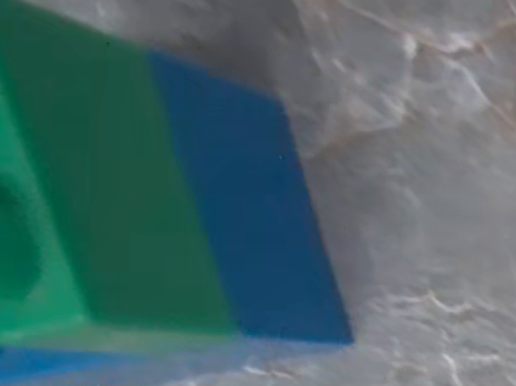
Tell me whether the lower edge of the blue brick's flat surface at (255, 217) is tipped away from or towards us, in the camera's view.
towards
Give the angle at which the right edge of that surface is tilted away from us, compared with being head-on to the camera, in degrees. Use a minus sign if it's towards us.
46
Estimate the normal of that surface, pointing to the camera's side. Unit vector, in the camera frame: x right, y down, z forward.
x=0.69, y=-0.31, z=-0.65
